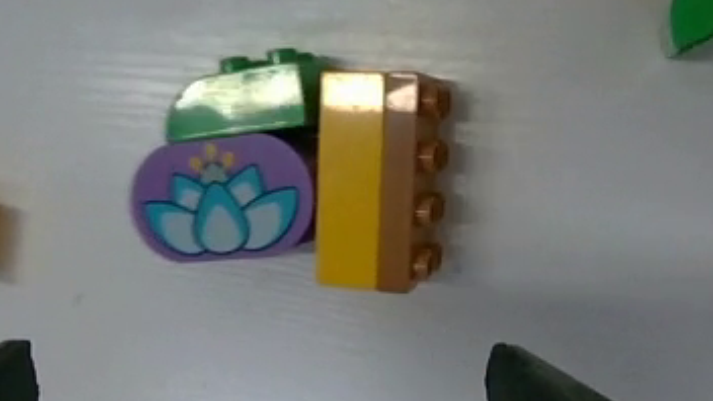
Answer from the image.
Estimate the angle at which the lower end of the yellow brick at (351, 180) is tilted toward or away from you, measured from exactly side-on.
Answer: 4° away
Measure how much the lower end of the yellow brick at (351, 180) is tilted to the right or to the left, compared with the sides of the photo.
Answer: 5° left
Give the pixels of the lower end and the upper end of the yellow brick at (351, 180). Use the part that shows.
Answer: (341, 286) and (360, 72)
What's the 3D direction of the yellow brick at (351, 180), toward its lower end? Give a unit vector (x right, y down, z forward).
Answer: [-0.09, 0.99, 0.09]
